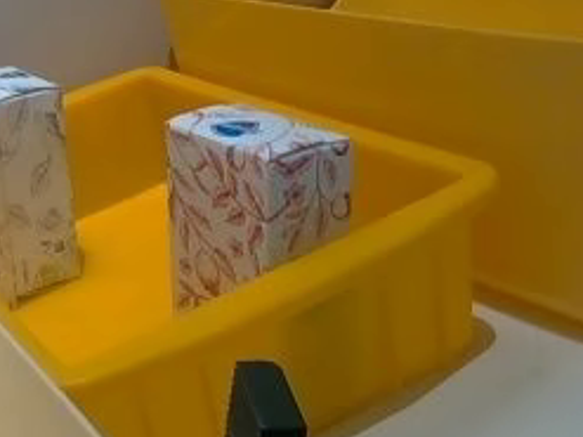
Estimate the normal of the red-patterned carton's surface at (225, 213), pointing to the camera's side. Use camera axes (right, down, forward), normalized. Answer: [-0.75, 0.28, -0.59]
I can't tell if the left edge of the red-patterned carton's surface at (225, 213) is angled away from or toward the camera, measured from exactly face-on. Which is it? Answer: Away from the camera
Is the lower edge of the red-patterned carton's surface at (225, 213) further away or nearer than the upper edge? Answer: Further away
